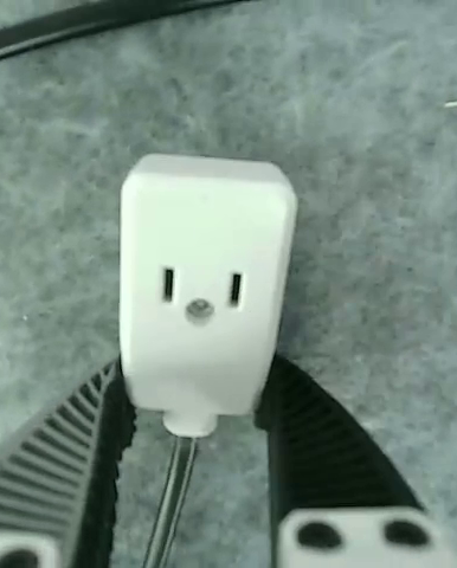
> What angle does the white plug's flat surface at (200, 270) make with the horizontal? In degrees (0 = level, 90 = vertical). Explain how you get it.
Normal (right, down, forward): x=-0.02, y=0.40, z=-0.92
Up: x=0.02, y=0.16, z=-0.99
Result: 15 degrees
